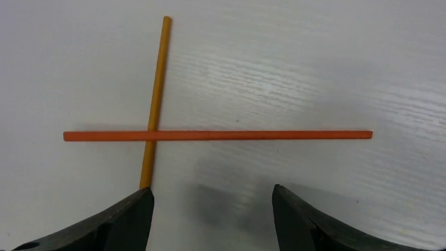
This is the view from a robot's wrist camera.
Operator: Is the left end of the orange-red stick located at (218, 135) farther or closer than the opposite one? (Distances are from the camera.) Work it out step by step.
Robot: Ends: left (63, 137); right (372, 134)
Axis, right to left (right, down, forward): x=-0.96, y=0.02, z=0.28
Result: Farther.
